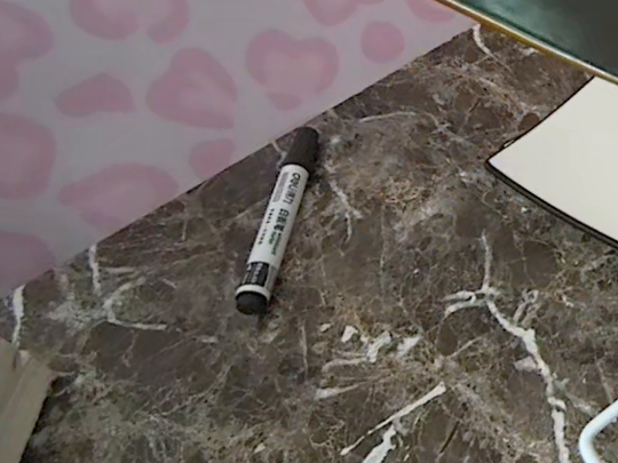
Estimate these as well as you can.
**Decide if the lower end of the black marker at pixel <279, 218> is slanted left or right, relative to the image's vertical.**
left

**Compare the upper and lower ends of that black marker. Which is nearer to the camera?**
lower

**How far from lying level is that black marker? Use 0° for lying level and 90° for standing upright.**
2 degrees

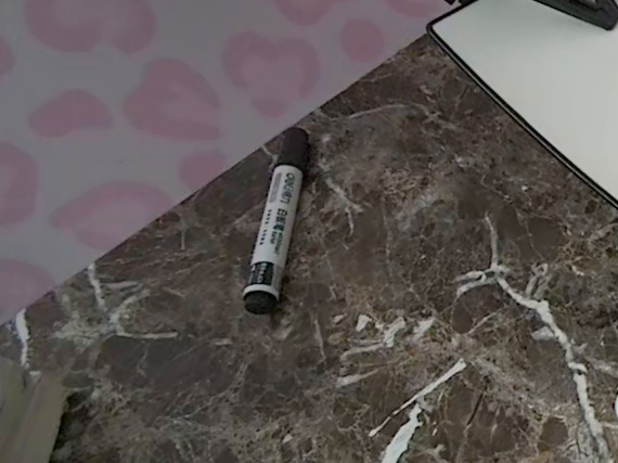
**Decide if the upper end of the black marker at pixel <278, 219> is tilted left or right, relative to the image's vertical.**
right

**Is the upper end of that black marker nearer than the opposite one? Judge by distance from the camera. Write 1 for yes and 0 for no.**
0

